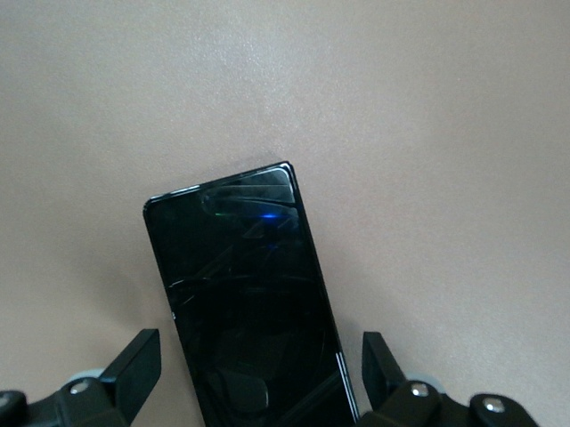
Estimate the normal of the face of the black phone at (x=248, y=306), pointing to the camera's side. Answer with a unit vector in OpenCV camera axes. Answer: (0.02, 0.08, -1.00)
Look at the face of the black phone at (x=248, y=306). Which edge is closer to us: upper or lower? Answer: Upper.
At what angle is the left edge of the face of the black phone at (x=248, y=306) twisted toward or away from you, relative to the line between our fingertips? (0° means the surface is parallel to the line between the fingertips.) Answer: Toward by 1°.
